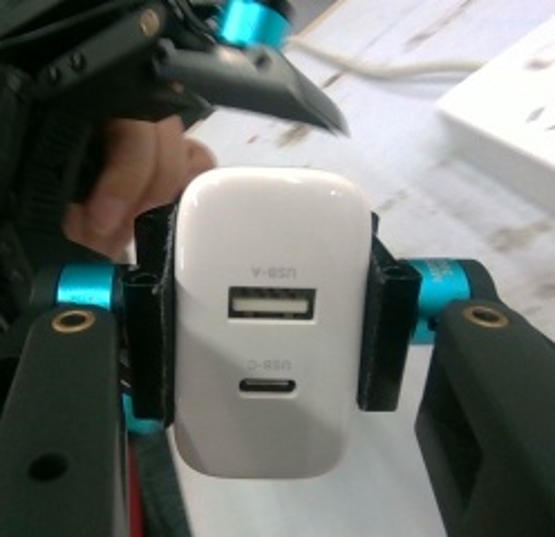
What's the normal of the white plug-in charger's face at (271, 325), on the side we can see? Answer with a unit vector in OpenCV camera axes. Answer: x=0.10, y=0.18, z=-0.98
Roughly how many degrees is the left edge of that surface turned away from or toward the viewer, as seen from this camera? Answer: 5 deg toward the viewer
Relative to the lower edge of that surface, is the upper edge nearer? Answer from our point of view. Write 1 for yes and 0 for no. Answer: 1
